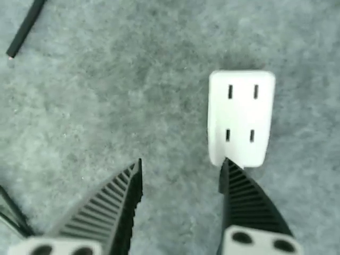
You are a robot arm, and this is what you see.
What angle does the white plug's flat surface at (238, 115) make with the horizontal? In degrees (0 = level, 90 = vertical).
3°

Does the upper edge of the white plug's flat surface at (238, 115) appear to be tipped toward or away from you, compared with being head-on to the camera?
toward me

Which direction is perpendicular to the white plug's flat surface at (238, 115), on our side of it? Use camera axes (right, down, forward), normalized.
x=-0.09, y=0.21, z=-0.97

